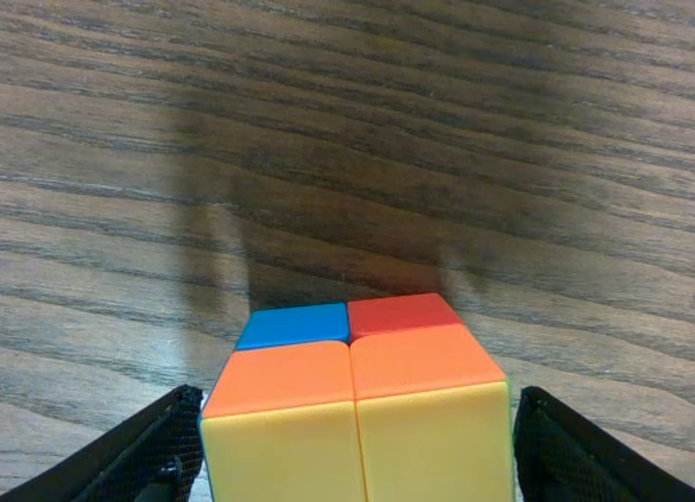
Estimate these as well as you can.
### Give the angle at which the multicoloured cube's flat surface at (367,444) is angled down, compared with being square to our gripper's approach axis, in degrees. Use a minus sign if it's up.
-19

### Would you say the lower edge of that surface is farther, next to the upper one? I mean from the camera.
Yes

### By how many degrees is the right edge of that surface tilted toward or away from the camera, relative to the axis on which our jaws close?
3 deg away

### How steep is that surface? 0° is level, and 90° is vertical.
4 deg

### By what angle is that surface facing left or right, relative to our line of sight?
6 deg right

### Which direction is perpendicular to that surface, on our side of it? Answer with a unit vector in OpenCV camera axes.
(0.05, 0.12, -0.99)

